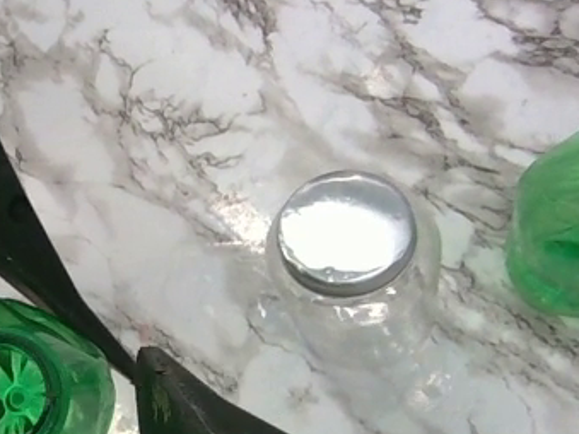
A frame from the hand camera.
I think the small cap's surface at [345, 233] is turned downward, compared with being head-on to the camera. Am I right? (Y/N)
N
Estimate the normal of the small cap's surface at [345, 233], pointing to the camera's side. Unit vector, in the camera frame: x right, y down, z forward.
x=-0.17, y=-0.35, z=-0.92
